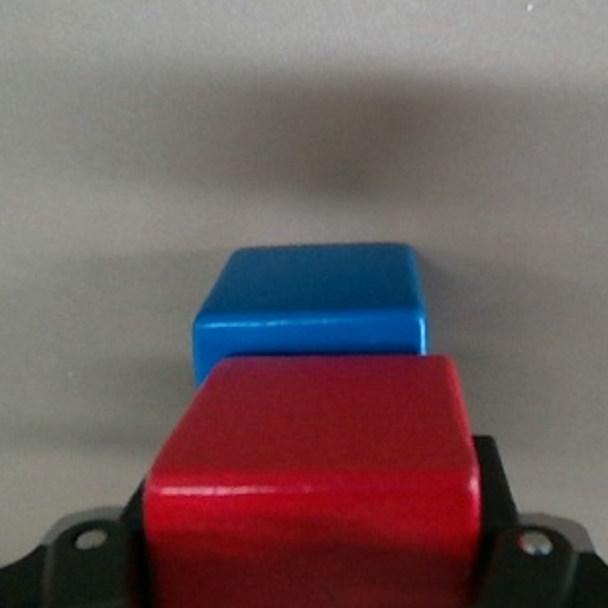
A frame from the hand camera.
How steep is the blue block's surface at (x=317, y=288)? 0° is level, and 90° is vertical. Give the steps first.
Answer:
Normal (right, down, forward): x=-0.06, y=-0.91, z=-0.40
Up: x=-0.07, y=0.37, z=-0.93
Result: 88 degrees
